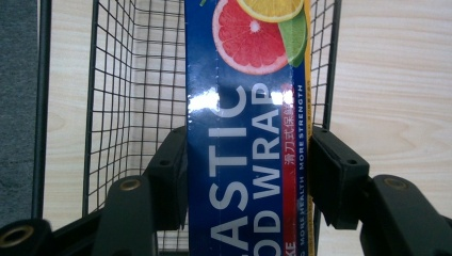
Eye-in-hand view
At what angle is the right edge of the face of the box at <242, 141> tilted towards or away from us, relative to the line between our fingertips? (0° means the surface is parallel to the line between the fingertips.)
0 degrees
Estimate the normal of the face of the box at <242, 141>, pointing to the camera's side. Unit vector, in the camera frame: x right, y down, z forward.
x=0.00, y=-0.02, z=-1.00
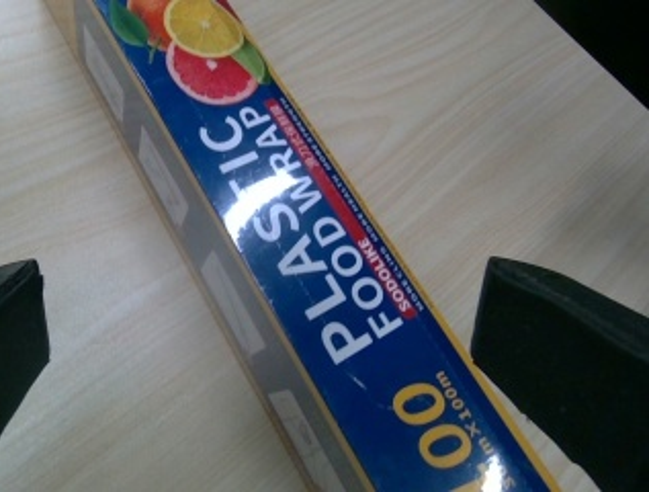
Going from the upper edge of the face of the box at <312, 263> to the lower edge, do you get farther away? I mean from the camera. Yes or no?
No
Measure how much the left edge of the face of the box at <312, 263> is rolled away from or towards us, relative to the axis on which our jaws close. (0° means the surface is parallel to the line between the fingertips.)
Towards by 9 degrees
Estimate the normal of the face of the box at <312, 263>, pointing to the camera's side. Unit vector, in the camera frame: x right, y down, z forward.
x=0.38, y=-0.34, z=-0.86
